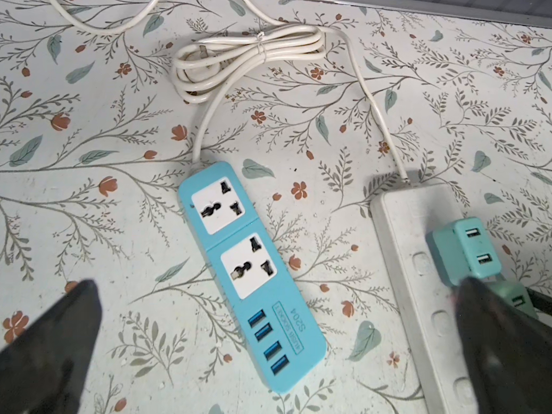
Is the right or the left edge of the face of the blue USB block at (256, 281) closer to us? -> left
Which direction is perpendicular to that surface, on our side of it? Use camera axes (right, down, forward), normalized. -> [0.20, -0.25, -0.95]
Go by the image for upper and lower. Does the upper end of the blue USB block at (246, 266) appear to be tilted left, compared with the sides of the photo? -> yep
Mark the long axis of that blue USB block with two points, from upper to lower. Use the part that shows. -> (197, 172) and (305, 378)
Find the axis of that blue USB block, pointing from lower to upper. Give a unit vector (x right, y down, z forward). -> [-0.54, -0.83, 0.11]
